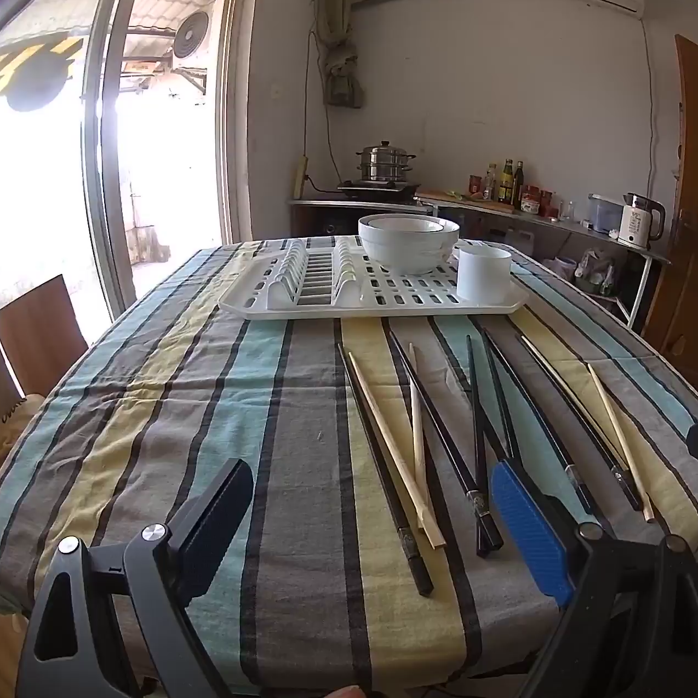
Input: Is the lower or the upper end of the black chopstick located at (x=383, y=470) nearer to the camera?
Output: Lower.
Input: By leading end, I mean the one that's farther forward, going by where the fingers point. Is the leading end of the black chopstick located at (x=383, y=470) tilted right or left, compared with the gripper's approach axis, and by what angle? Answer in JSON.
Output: {"direction": "left", "degrees": 14}
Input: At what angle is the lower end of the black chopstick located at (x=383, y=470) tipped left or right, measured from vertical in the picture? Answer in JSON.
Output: {"direction": "right", "degrees": 19}
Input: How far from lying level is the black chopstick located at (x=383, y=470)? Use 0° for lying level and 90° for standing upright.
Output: 1 deg.
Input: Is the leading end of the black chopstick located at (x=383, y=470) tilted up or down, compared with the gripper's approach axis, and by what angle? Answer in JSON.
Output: {"direction": "up", "degrees": 19}
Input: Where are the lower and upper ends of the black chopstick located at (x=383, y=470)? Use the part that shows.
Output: (x=427, y=595) and (x=340, y=342)
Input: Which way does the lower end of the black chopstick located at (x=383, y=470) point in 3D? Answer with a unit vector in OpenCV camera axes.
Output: (0.18, 0.50, -0.85)
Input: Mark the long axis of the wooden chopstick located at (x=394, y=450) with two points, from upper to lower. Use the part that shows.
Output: (x=348, y=351) and (x=440, y=546)
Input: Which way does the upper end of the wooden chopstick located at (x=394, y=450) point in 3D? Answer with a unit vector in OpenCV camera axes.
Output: (-0.23, -0.50, 0.83)
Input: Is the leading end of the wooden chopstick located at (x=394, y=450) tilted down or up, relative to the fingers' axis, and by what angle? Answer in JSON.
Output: {"direction": "up", "degrees": 19}
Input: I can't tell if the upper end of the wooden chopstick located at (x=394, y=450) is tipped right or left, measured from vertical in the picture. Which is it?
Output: Left.
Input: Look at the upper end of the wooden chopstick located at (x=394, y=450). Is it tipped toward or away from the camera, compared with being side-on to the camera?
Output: Away.
